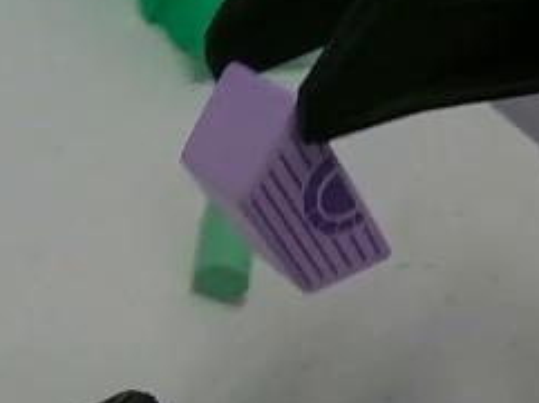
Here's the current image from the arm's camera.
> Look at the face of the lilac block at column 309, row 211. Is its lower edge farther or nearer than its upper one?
farther
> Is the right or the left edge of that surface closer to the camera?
left
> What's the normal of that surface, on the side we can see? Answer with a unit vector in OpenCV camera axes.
[0.45, 0.39, -0.81]
